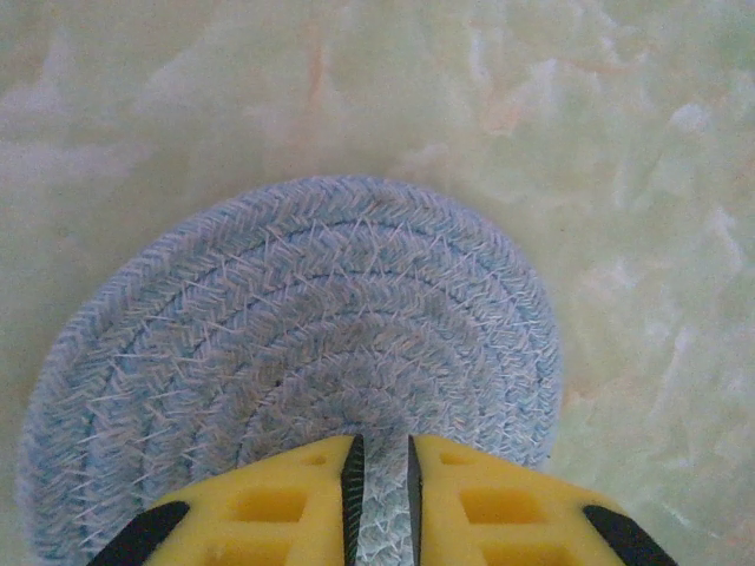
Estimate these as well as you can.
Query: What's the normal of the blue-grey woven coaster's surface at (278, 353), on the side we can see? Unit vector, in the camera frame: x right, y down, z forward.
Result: x=0.38, y=0.22, z=-0.90
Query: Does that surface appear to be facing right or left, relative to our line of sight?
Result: right
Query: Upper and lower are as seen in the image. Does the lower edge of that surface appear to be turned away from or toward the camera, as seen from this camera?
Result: away
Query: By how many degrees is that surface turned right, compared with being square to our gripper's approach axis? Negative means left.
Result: 24
